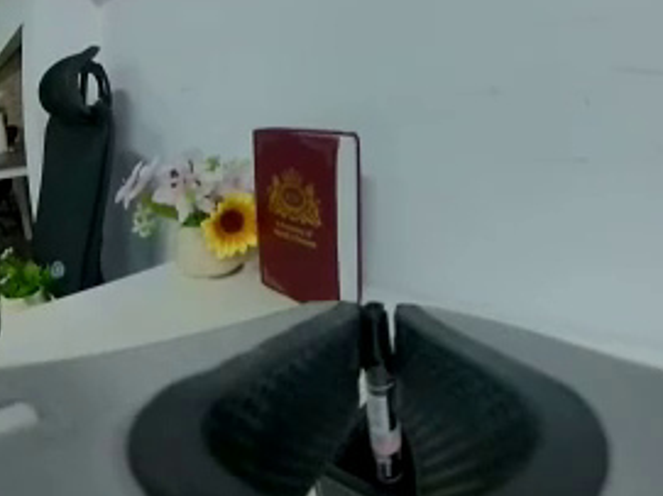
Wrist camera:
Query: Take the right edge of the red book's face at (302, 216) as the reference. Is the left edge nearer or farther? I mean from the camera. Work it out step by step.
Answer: Normal (right, down, forward): [-0.67, 0.29, -0.68]
Result: Farther.
